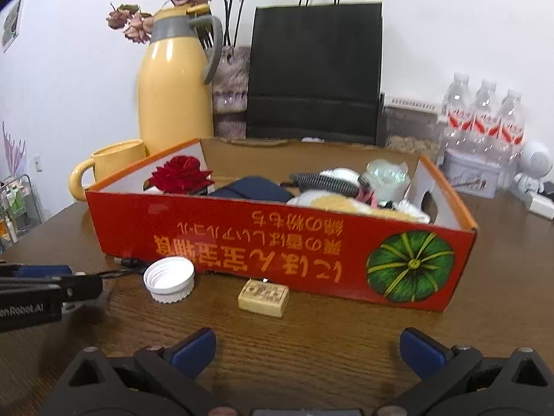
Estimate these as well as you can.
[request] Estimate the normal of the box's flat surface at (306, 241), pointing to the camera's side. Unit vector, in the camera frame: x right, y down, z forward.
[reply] [-0.29, 0.42, -0.86]
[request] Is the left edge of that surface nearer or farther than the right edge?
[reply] Farther
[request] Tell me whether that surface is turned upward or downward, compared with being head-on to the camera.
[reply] Down
